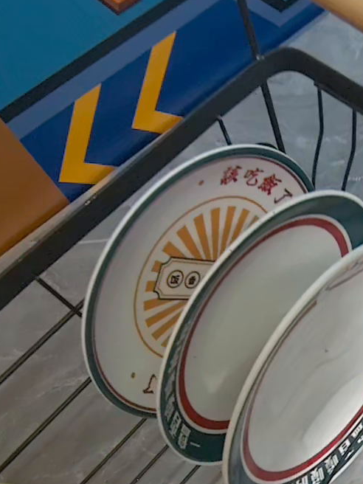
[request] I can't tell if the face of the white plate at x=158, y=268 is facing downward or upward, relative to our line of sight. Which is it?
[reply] downward
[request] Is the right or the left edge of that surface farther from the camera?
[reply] the right edge
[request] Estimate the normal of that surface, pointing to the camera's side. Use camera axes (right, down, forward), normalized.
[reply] (0.56, 0.43, -0.71)
